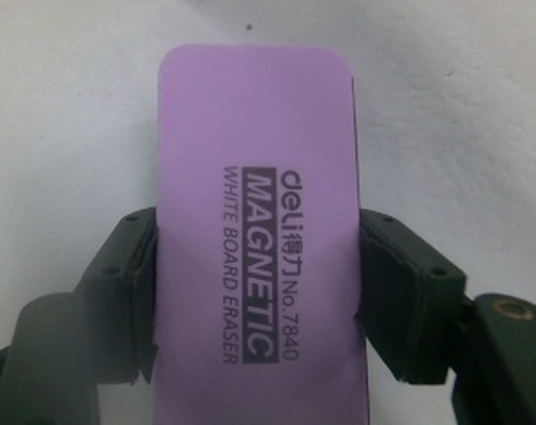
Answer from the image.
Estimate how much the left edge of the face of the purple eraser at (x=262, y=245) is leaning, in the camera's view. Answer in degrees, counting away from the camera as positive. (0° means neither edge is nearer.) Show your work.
Normal (right, down, forward): x=0.12, y=-0.07, z=-0.99
Result: -6
